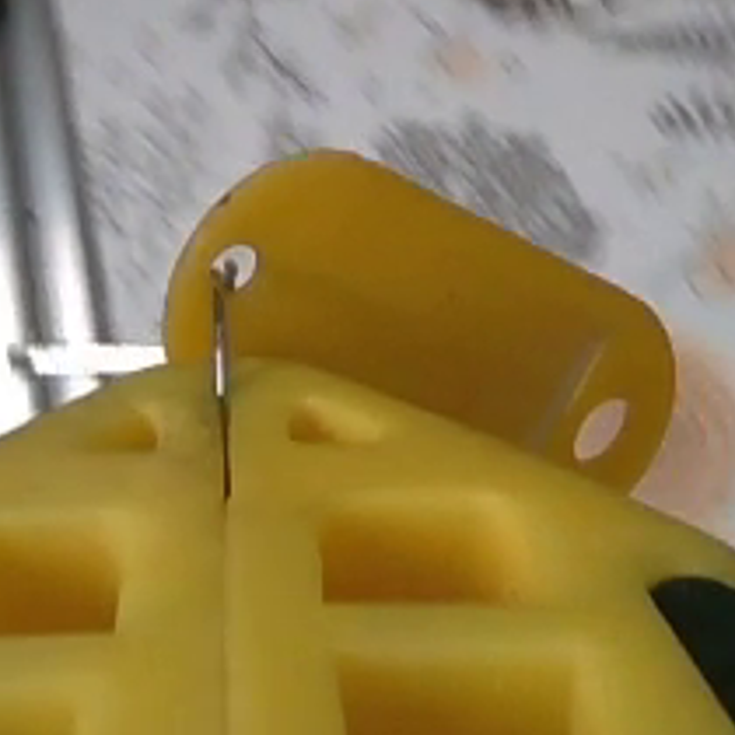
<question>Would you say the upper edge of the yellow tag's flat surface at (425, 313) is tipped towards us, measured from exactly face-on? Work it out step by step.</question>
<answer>Normal (right, down, forward): (0.47, 0.50, -0.73)
Result: Yep</answer>
